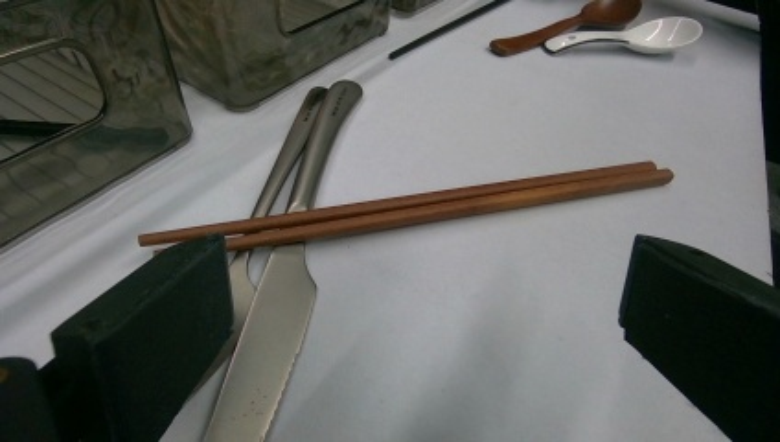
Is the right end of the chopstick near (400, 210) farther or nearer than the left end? farther
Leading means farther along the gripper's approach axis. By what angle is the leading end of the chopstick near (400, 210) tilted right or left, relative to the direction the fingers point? 72° right
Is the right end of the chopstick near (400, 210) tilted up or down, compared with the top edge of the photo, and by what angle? 8° up
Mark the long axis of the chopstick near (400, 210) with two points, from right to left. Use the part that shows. (671, 172) and (139, 247)
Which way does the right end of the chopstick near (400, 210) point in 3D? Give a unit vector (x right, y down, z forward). [0.95, -0.14, 0.28]
